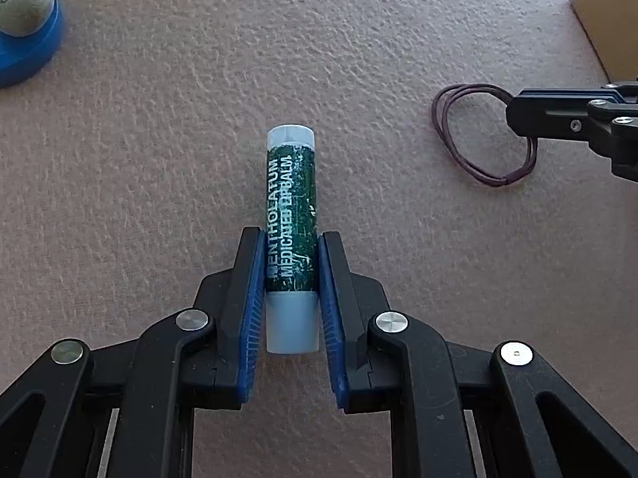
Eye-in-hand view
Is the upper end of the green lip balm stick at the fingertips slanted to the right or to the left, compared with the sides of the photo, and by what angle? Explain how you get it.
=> Ends: upper (291, 125); lower (289, 354)
Result: 0°
